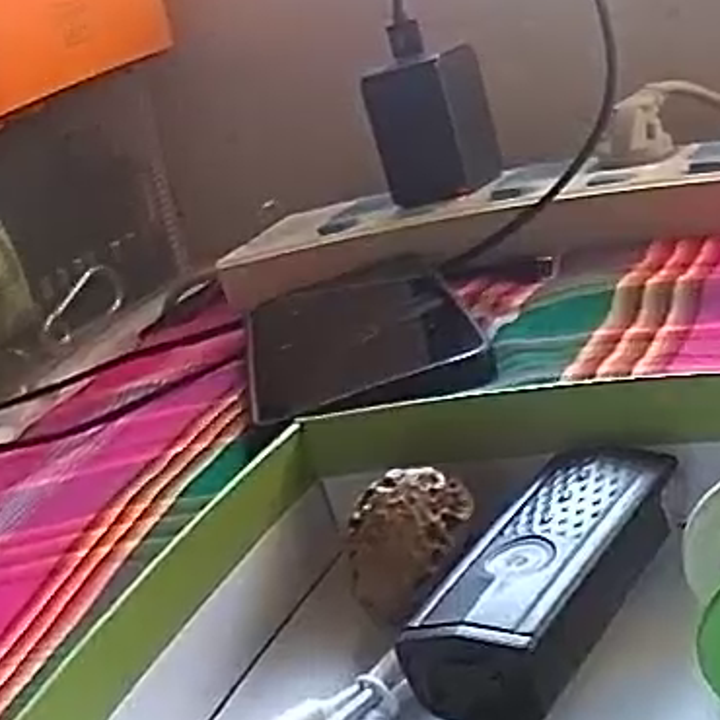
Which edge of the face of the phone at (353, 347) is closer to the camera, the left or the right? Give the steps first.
Normal (right, down, forward): x=-0.31, y=-0.90, z=-0.30
Result: Right.
